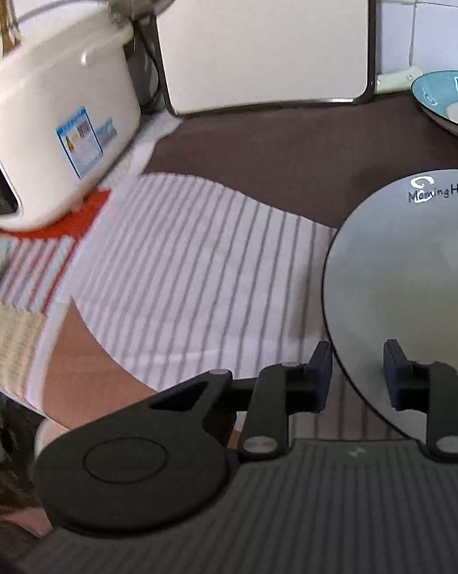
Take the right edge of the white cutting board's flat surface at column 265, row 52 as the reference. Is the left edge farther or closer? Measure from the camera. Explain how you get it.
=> Normal (right, down, forward): (-0.28, 0.73, -0.62)
Result: Farther
